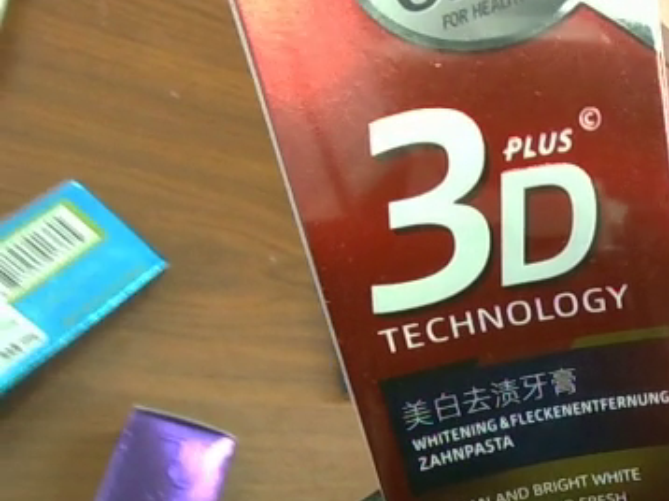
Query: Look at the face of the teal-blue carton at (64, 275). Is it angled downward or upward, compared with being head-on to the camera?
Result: up
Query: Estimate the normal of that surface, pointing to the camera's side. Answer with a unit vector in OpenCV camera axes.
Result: (0.33, -0.34, -0.88)
